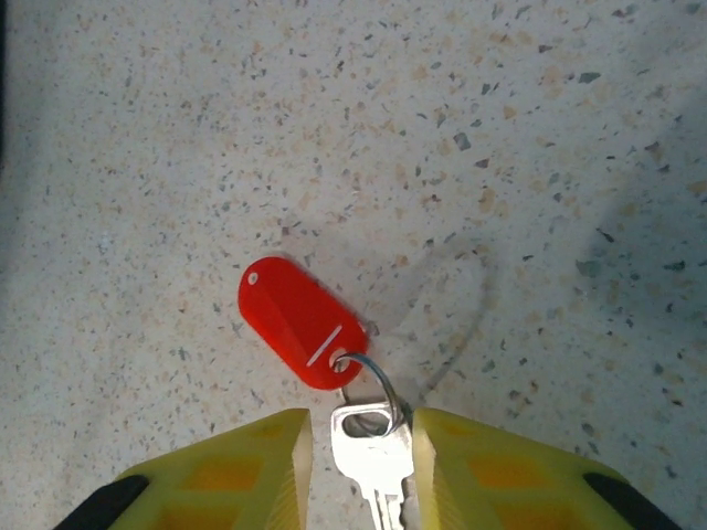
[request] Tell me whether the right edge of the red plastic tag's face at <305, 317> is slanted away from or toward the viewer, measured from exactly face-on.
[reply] Toward
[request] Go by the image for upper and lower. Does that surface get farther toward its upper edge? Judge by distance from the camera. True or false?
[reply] True
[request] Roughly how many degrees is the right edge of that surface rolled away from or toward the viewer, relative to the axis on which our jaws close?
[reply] 19° toward
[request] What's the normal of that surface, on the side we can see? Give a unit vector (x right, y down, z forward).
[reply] x=-0.34, y=-0.31, z=-0.89
